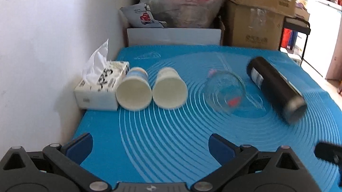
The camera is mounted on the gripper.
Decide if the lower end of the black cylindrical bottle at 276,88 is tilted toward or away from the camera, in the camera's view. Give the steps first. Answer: Ends: lower 301,117; upper 249,61
Axis, upper to lower (right, down, forward): x=0.14, y=0.59, z=-0.80
Result: toward
